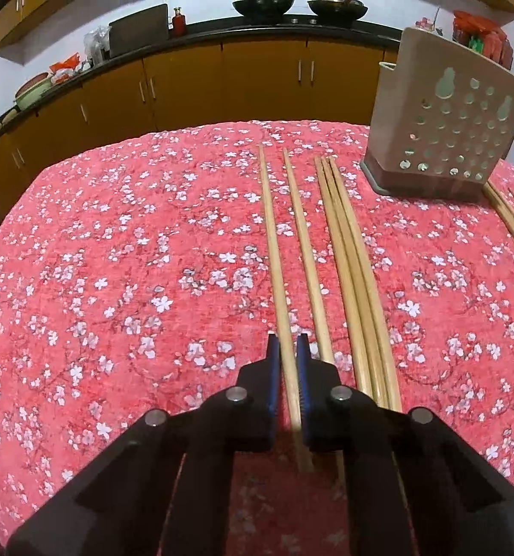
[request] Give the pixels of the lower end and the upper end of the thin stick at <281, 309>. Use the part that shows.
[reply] <303, 471> and <261, 146>
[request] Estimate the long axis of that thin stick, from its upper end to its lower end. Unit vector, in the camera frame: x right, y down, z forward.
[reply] (0.06, 0.81, -0.58)
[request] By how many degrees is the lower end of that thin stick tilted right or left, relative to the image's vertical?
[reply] Right by 7°
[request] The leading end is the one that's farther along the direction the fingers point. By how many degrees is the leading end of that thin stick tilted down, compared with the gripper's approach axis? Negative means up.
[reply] -40
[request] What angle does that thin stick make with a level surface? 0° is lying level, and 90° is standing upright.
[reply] 0°
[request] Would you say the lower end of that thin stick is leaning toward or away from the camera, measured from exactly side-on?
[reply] Toward
